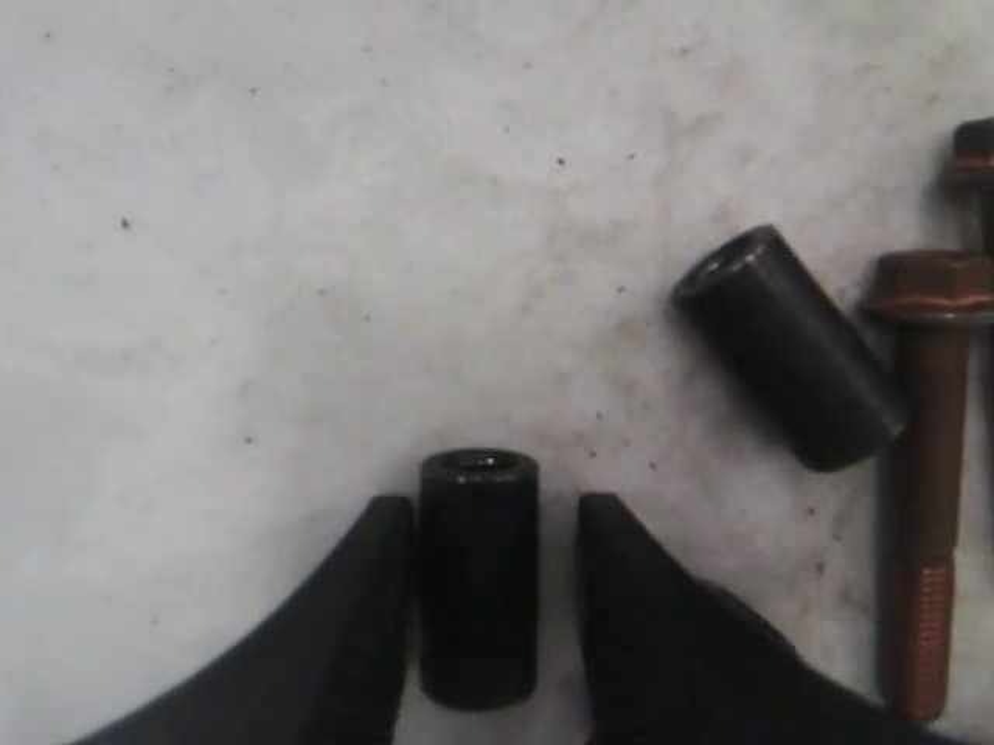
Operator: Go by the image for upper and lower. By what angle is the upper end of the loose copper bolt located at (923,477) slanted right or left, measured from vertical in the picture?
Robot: 5° right
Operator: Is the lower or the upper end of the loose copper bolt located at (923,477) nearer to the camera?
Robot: upper
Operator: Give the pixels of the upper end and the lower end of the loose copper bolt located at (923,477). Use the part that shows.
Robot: (941,250) and (903,718)
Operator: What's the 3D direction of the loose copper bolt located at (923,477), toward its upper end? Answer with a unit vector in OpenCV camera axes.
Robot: (-0.04, -0.97, -0.26)
